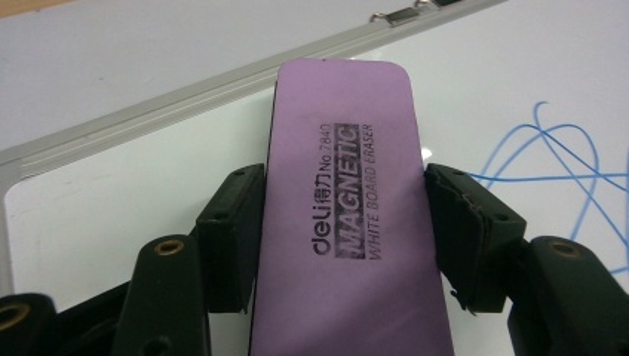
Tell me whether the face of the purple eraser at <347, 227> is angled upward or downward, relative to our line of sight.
up
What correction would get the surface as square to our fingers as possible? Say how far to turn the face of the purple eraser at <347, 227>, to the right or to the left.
turn it left by 3 deg
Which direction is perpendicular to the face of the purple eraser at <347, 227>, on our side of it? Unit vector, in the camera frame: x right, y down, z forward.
[0.04, -0.44, -0.90]
